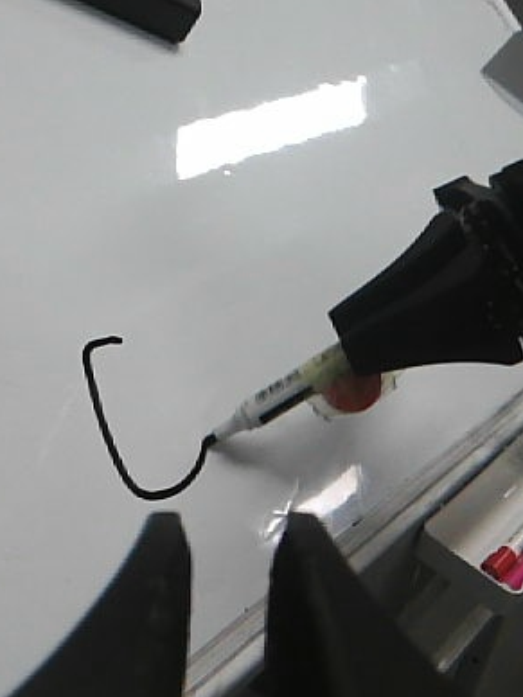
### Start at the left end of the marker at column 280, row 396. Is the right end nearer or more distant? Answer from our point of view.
Nearer

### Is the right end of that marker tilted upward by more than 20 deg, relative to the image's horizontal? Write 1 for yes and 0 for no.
1

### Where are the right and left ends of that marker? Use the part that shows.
column 346, row 356 and column 214, row 436

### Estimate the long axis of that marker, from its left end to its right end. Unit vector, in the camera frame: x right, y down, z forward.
[0.76, -0.49, -0.42]

